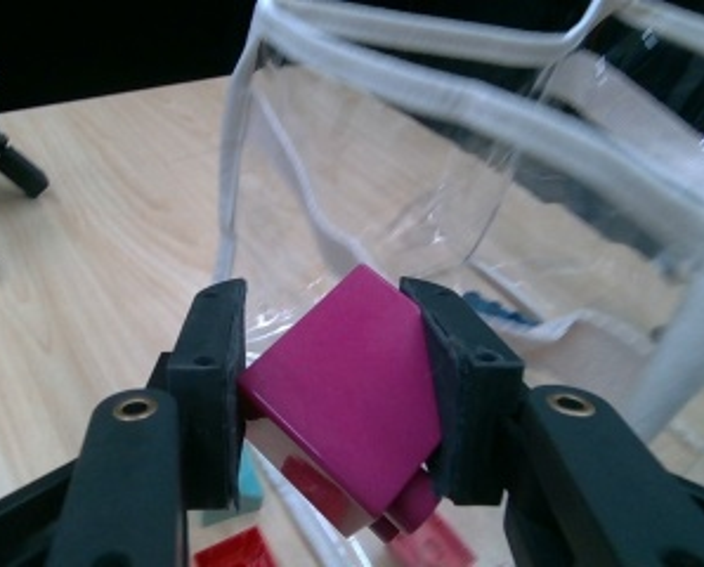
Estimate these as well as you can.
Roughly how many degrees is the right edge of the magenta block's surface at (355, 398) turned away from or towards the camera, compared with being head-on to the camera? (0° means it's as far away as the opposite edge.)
Away by 9°.

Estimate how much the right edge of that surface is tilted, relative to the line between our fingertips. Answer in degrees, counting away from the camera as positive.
0

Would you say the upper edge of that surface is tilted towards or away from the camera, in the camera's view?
Away.

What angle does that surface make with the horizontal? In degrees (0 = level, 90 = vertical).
21°.

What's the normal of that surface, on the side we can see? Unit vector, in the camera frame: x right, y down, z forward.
x=0.14, y=-0.45, z=-0.88

